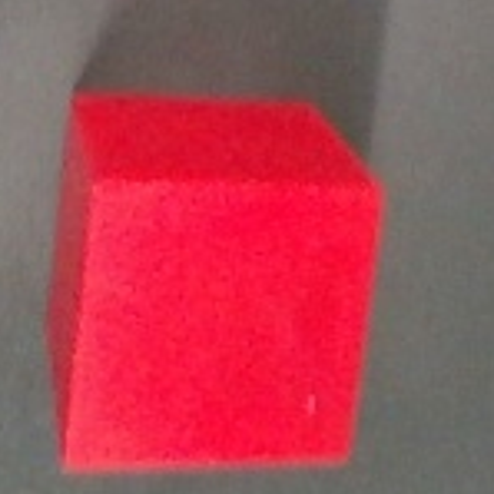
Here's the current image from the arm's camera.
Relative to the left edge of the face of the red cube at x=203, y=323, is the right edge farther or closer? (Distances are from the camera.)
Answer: Farther.
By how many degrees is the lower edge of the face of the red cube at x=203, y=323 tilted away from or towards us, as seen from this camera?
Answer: 23° away from us.
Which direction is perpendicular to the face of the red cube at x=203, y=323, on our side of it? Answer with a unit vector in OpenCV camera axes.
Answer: (0.20, 0.34, -0.92)
